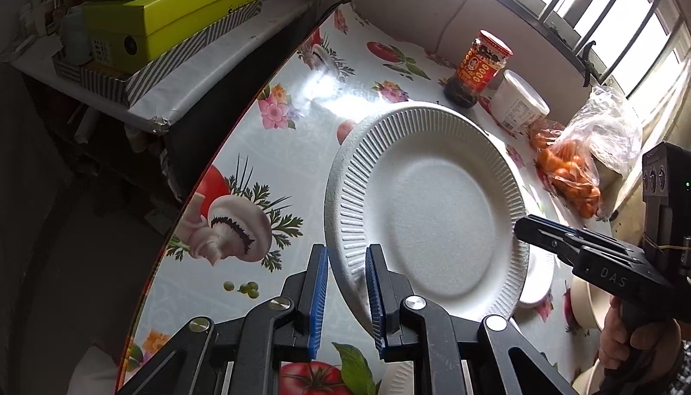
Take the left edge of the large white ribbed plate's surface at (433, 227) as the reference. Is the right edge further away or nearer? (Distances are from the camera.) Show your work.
Normal (right, down, forward): x=0.36, y=-0.28, z=-0.89
Result: further away
